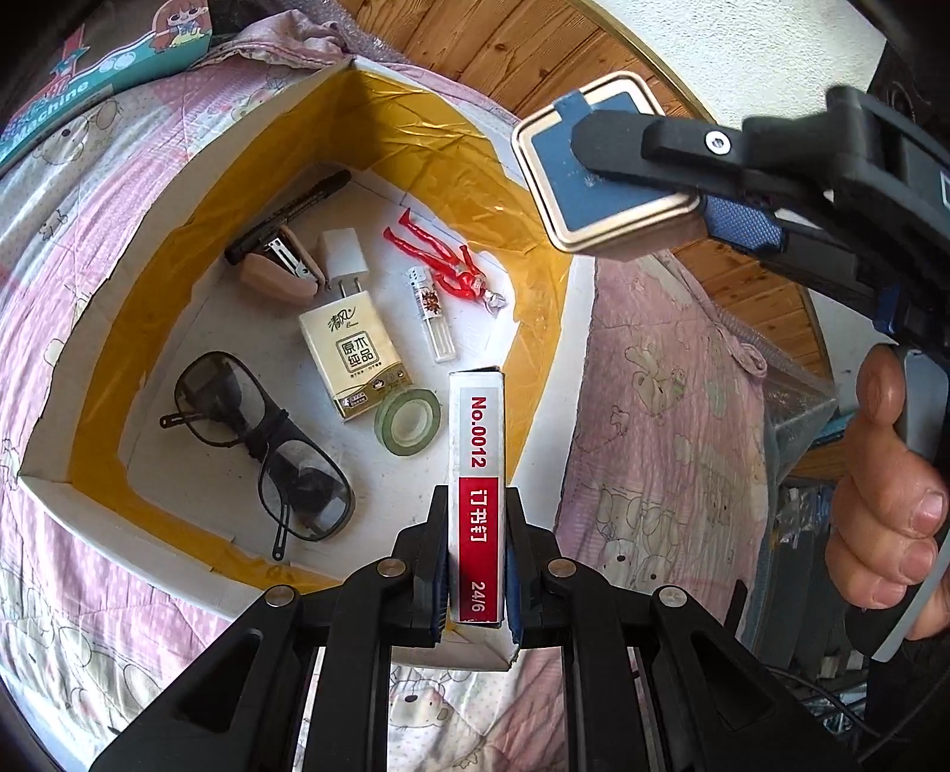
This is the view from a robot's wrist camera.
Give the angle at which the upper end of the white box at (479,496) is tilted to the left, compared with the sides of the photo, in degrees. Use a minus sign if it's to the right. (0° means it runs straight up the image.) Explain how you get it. Ends: upper (480,368); lower (476,624)
Result: -1
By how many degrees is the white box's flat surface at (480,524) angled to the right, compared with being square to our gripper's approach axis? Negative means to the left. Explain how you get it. Normal (right, down, forward): x=-0.03, y=-0.21, z=-0.98
Fingers: x=-0.01, y=-0.22, z=0.98
Result: -3
